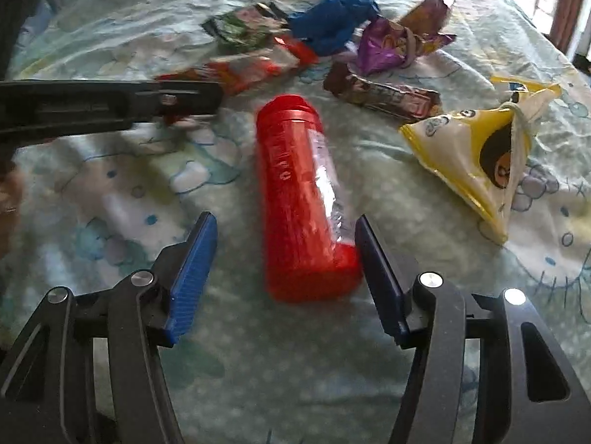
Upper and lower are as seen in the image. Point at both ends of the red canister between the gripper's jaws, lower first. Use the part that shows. 317,300 and 282,95
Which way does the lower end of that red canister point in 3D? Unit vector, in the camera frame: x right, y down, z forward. [0.13, 0.87, -0.48]
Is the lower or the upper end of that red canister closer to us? the lower end
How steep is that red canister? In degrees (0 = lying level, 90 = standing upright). 0°
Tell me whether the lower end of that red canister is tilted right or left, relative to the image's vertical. right
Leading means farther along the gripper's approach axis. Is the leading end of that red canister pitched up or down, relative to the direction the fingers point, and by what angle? 31° up
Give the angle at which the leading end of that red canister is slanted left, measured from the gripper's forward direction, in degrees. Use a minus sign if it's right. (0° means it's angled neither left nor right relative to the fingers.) 8
